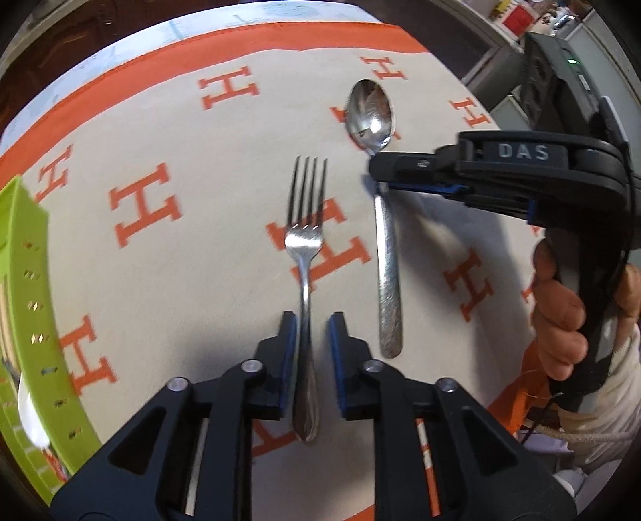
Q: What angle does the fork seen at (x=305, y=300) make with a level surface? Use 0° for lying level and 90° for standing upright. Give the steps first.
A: Ends: upper (x=306, y=156); lower (x=306, y=442)
Axis, lower to upper (right, down, forward): [-0.01, -0.97, 0.24]
Up: [0.23, -0.21, -0.95]
Result: 1 degree.
